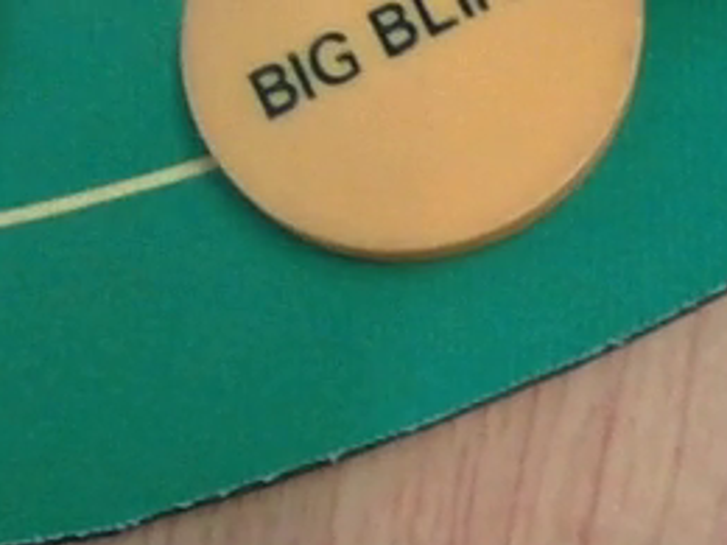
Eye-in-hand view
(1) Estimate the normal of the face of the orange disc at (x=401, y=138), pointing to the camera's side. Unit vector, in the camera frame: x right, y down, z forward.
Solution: (-0.21, -0.38, -0.90)
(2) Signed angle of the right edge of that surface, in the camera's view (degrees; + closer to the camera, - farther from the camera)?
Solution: 12
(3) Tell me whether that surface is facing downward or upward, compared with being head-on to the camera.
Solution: Up.
